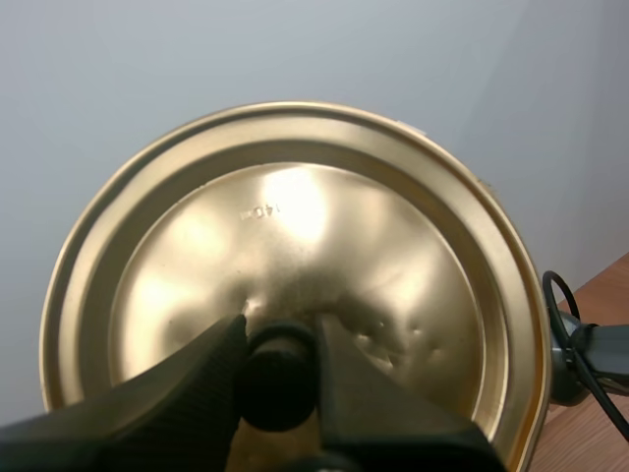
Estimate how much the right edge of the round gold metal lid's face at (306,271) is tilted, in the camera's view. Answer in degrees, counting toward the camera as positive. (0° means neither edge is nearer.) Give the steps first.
Normal (right, down, forward): (-0.05, 0.01, -1.00)
Result: 4
